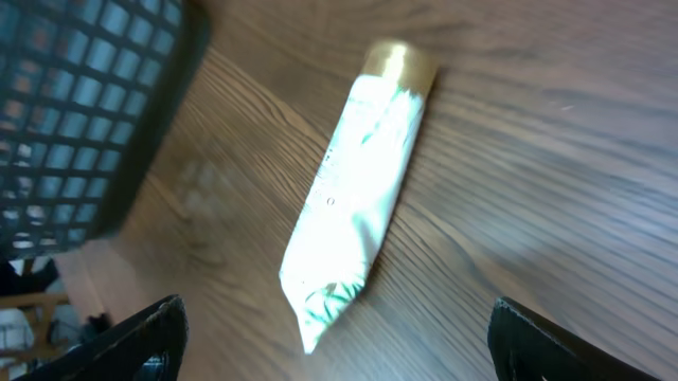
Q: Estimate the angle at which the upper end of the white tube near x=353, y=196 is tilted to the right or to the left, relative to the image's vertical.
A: to the right by 21°
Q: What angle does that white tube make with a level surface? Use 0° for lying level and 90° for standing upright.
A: 0°
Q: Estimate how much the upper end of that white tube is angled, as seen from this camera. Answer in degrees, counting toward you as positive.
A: 9
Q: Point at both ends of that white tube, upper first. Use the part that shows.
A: x=412, y=46 and x=294, y=347
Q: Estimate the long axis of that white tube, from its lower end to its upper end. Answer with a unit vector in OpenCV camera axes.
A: [0.36, -0.93, -0.12]
